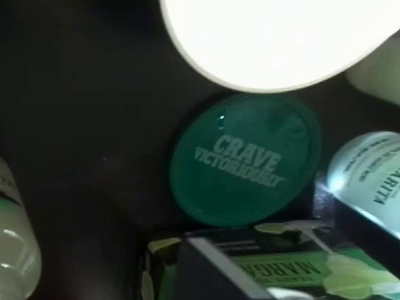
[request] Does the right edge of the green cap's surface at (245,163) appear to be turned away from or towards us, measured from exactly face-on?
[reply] Away from us
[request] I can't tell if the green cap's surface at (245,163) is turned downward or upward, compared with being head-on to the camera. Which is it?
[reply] Downward
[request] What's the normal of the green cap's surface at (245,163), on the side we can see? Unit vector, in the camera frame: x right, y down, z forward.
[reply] (0.42, 0.35, -0.83)
